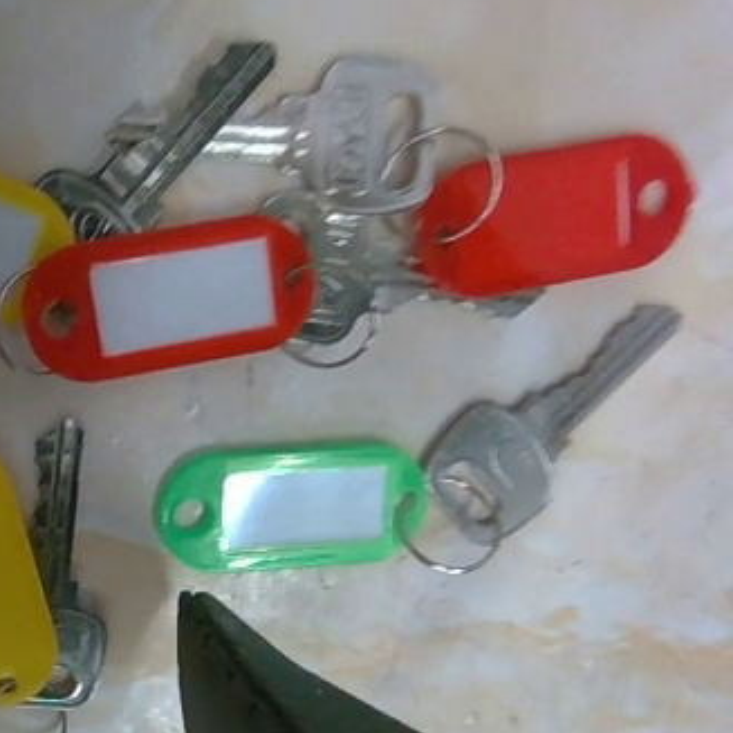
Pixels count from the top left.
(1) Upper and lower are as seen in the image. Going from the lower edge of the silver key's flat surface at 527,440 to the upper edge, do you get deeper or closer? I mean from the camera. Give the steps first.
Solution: Normal (right, down, forward): x=0.44, y=0.10, z=-0.89
Result: Closer.
